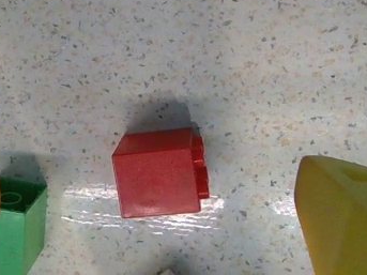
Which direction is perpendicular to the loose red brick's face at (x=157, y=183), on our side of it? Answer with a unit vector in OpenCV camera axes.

(-0.04, 0.29, -0.95)

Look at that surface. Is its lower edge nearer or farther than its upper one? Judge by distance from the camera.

farther

